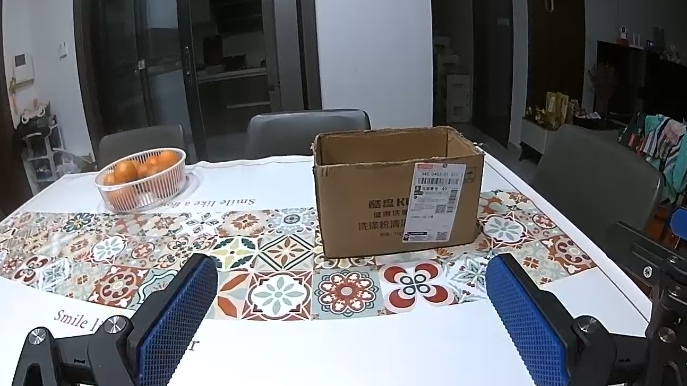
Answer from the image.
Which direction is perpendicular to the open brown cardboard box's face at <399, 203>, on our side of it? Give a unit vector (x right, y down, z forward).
(0.05, 0.46, -0.89)
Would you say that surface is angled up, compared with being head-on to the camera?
no
